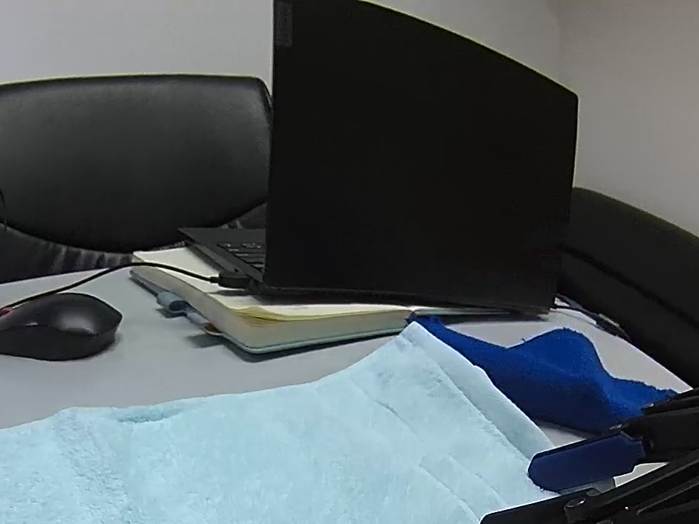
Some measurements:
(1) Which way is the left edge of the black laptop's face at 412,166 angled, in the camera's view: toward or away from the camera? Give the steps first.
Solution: Normal (right, down, forward): (0.53, 0.22, -0.82)
Result: toward
